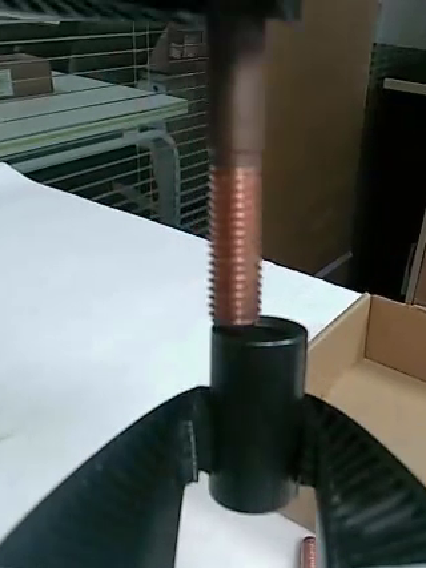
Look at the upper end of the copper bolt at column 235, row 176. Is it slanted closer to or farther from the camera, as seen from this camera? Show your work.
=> Ends: upper column 234, row 7; lower column 237, row 325
Axis, lower to upper (right, down, forward): [-0.02, -0.91, -0.41]
Result: closer
